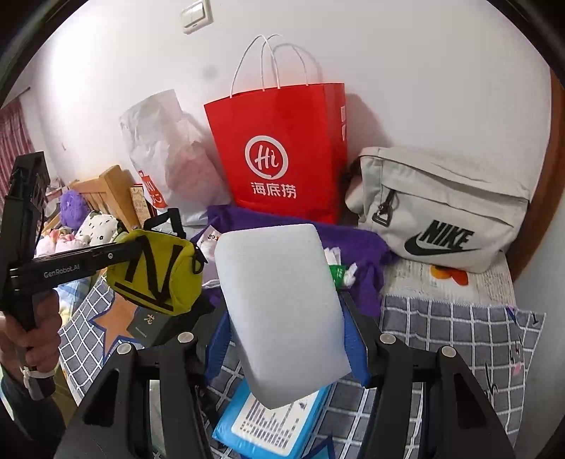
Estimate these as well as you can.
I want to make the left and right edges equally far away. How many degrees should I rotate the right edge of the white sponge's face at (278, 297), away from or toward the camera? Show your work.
Normal (right, down, forward): [0.19, -0.45, -0.87]
Result: Turn it 10° toward the camera
